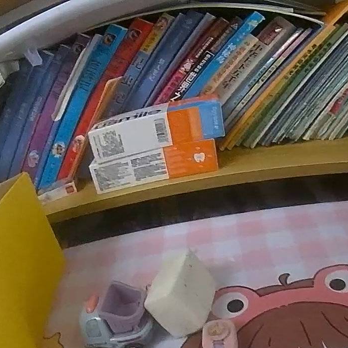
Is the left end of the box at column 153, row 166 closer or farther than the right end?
farther
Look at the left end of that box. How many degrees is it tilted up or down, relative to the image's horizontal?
down by 13 deg
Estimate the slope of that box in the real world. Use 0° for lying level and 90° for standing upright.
0 deg
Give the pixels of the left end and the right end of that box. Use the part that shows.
column 91, row 181 and column 216, row 154
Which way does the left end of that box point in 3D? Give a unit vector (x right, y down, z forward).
x=-0.97, y=0.18, z=0.15
